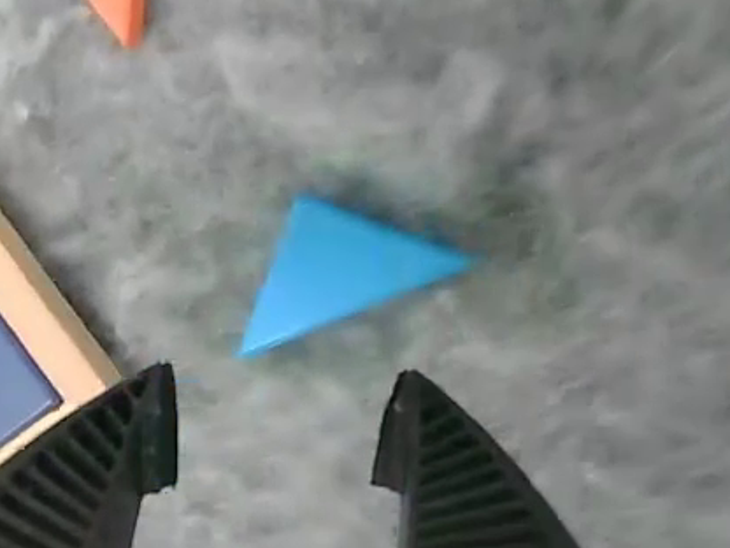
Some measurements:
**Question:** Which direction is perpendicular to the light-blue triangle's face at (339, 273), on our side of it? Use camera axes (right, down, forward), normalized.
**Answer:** x=-0.08, y=0.12, z=-0.99

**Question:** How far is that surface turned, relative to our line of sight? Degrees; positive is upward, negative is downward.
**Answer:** -7

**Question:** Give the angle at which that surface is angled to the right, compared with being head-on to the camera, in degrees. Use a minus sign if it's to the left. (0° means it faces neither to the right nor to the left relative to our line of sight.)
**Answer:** -6

